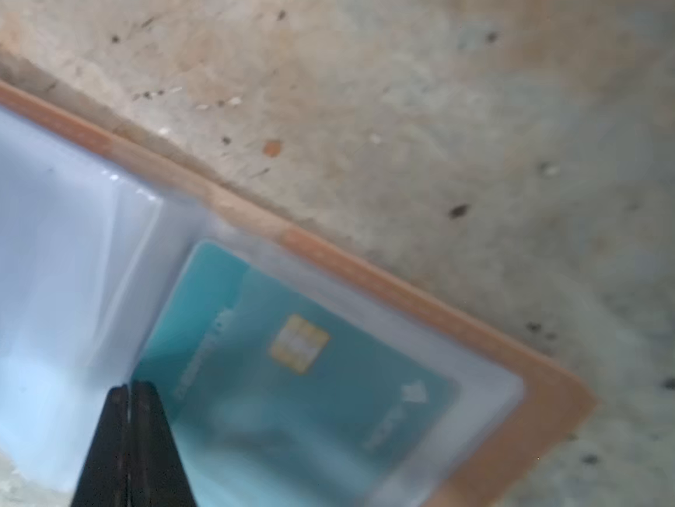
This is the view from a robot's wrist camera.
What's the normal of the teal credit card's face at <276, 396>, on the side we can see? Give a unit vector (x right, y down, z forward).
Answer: x=0.17, y=0.32, z=-0.93
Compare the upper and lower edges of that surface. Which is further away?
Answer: The lower edge.
